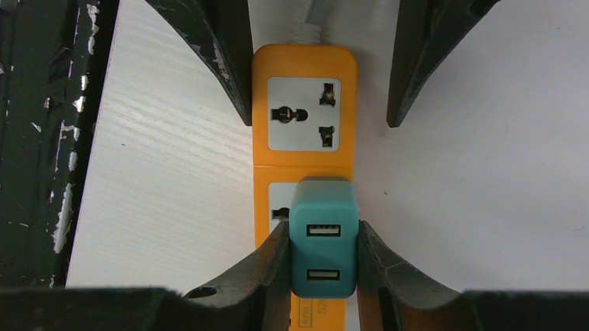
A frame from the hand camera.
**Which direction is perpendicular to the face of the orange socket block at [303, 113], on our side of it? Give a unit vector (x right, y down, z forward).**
(-0.04, 0.18, -0.98)

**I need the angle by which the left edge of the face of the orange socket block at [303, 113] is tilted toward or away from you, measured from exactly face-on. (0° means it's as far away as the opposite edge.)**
1° away.

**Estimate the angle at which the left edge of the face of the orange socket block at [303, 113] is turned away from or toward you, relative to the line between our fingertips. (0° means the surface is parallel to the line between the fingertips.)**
3° toward.

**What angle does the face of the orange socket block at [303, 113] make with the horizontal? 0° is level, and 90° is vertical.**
2°.

